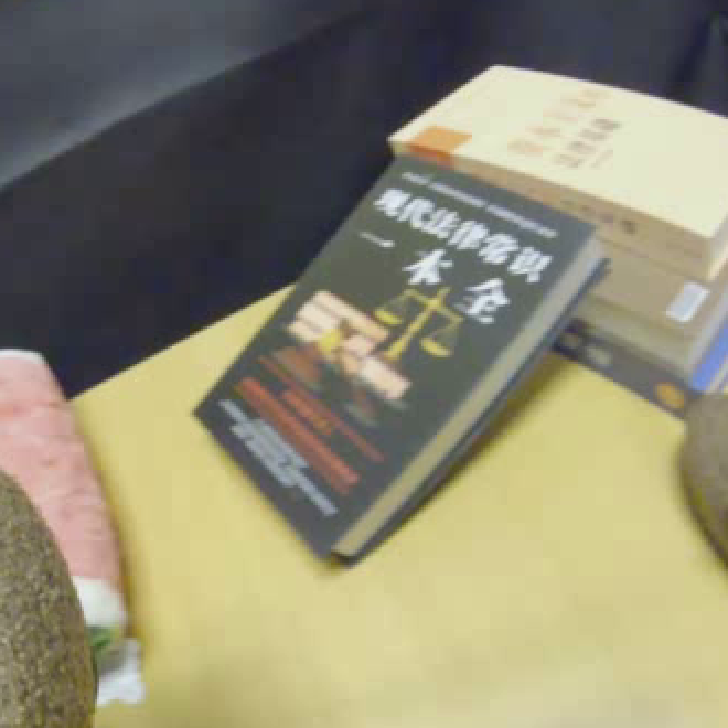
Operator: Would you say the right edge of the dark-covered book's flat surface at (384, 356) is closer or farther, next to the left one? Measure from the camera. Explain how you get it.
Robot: Normal (right, down, forward): [-0.44, -0.41, -0.80]
Result: closer
